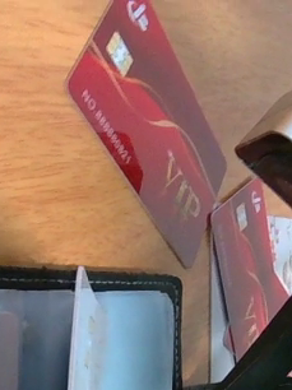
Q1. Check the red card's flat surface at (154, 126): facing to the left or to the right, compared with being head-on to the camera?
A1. Right.

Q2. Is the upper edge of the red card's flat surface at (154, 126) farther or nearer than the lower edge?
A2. Farther.

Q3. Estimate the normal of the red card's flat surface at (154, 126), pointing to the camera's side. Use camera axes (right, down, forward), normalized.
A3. [0.84, -0.08, -0.54]

